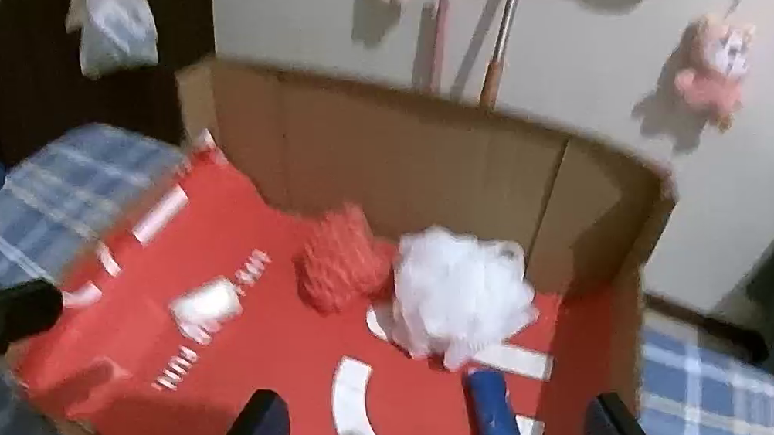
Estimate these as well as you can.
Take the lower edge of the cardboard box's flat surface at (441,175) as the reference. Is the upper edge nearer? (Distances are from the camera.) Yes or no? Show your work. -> Normal (right, down, forward): [-0.37, 0.55, -0.75]
Result: yes
